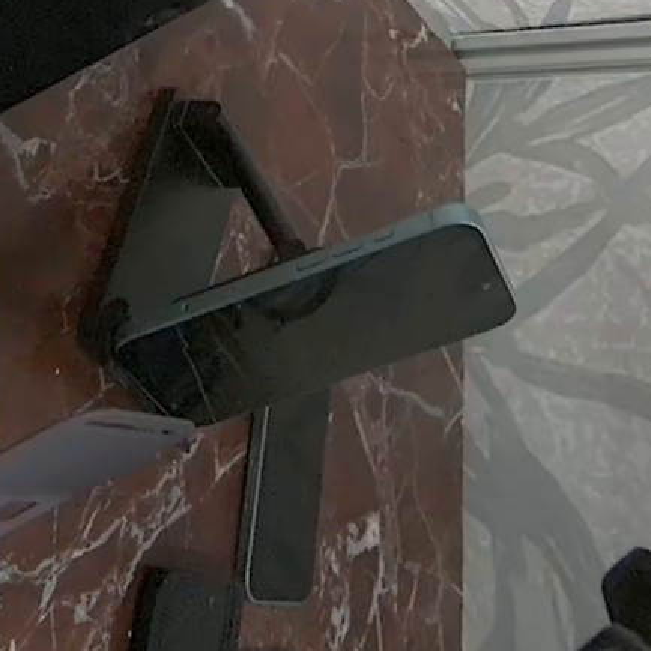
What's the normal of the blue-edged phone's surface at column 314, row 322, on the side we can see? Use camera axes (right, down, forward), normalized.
[0.13, 0.85, -0.51]
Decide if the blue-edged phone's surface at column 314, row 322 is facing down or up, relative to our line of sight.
Down
